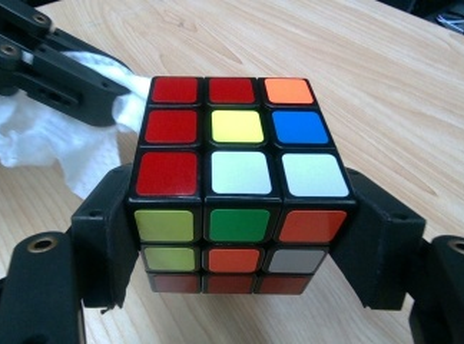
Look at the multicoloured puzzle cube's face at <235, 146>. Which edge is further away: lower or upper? The upper edge
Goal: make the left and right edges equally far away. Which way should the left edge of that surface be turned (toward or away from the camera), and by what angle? Turn it 7 degrees away from the camera
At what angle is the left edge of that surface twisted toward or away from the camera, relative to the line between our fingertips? 1 degree away from the camera
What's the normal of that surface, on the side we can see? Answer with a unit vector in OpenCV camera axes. (0.08, -0.65, -0.75)
